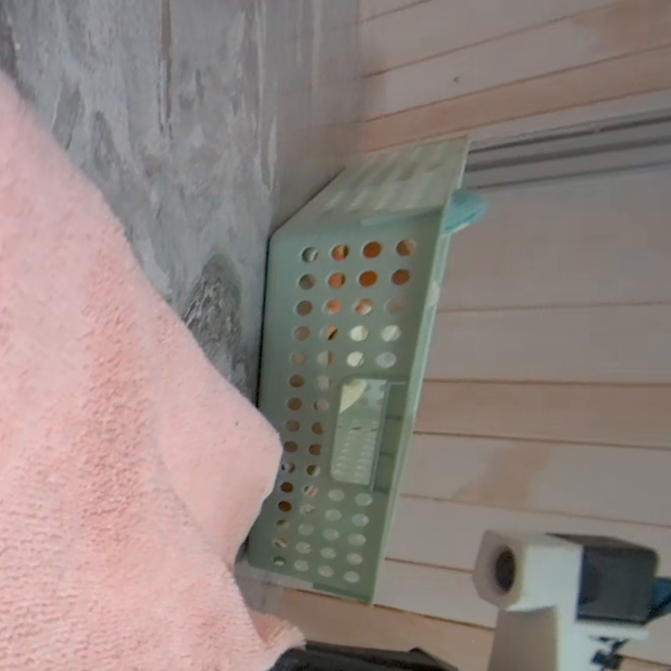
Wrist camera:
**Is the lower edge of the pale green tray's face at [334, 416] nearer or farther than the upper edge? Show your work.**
Normal (right, down, forward): (-0.27, 0.26, -0.93)
Result: Farther

